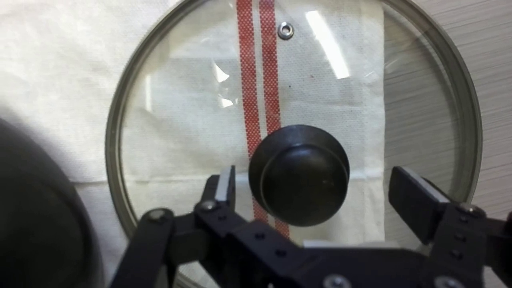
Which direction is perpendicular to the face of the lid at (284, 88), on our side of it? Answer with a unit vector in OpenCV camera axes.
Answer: (-0.01, 0.19, -0.98)
